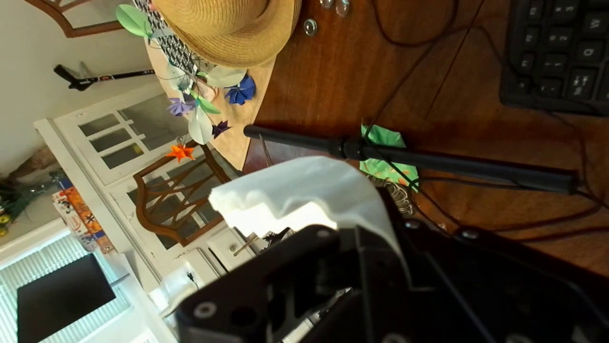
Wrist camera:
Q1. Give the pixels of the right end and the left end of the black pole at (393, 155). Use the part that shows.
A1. (580, 185) and (243, 130)

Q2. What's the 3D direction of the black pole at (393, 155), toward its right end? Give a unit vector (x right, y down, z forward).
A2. [0.57, 0.17, -0.80]

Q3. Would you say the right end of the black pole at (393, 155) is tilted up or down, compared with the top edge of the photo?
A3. Down.

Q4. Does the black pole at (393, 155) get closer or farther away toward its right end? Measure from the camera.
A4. Closer.

